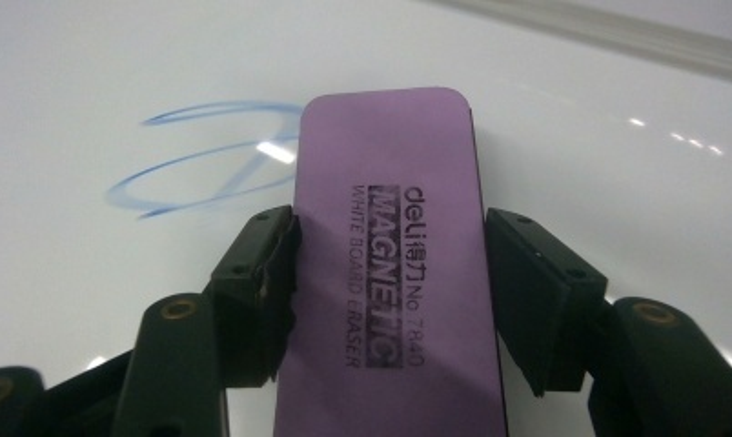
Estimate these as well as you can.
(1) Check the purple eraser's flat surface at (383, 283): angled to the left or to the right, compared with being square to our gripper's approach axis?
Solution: Left
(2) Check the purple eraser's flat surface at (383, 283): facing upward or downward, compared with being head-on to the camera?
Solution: Up
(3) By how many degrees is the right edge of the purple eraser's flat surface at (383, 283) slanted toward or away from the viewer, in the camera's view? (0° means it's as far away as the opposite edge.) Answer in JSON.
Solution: {"direction": "toward", "degrees": 2}
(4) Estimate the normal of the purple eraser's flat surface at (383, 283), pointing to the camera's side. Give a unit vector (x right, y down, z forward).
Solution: (-0.07, -0.32, -0.95)
